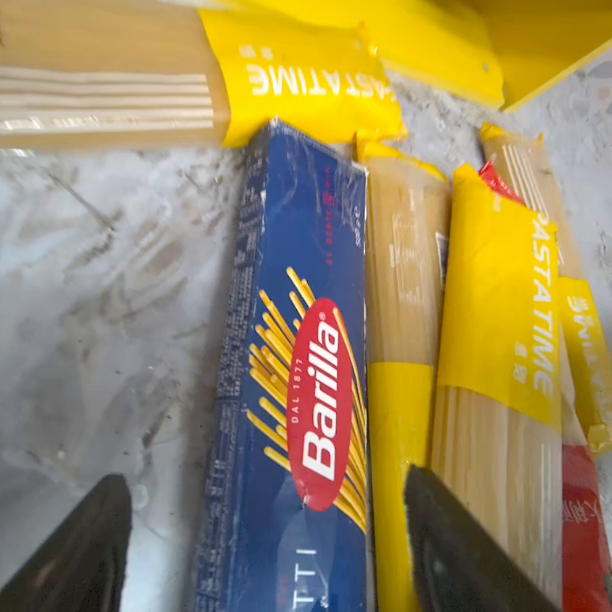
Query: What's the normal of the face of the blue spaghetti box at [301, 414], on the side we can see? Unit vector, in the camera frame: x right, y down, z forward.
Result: x=0.47, y=-0.23, z=-0.85
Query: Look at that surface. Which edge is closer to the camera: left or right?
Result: left
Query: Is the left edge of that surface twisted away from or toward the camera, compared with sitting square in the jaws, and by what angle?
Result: toward by 23°
